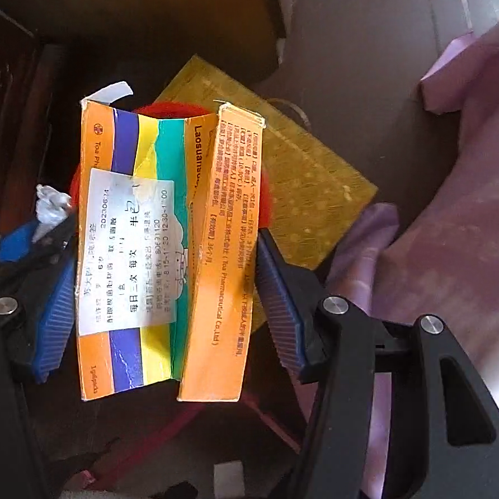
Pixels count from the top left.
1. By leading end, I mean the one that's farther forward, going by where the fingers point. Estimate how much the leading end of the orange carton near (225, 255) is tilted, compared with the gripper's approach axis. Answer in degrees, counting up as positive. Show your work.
Ends: upper (235, 104); lower (207, 403)
Axis, lower to upper (right, down, forward): (0.07, -1.00, 0.03)
Fingers: (-0.21, -0.51, 0.83)
Result: 58
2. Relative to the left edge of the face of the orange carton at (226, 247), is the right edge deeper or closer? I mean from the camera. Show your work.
Normal (right, down, forward): (0.61, 0.02, -0.79)
Result: deeper
